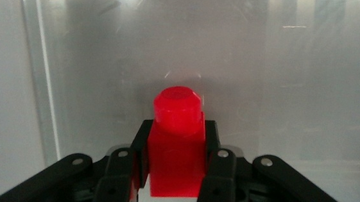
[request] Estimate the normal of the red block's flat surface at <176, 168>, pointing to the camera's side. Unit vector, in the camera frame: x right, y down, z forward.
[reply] x=-0.08, y=0.30, z=-0.95
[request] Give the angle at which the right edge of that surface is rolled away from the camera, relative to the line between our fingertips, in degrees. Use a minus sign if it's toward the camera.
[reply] -1
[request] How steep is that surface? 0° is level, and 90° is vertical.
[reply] 7°.
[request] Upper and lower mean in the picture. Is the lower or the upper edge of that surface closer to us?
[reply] The upper edge.
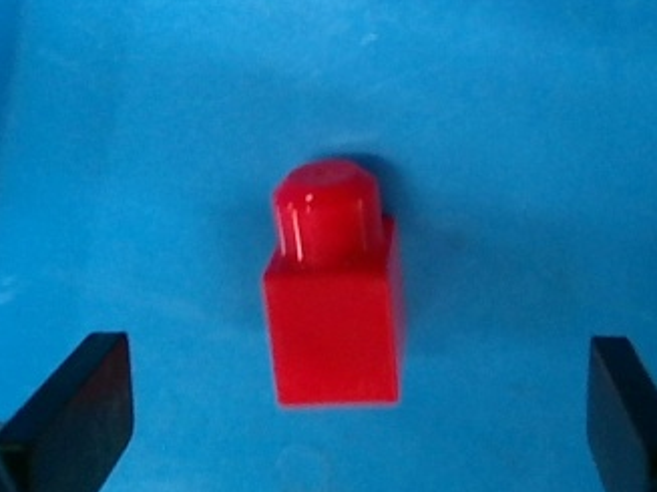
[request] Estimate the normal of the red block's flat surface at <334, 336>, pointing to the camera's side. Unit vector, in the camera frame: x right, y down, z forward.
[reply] x=-0.13, y=0.43, z=-0.89
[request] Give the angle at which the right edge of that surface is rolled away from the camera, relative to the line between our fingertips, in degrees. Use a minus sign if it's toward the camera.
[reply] -2
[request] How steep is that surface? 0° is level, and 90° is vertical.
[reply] 2°.
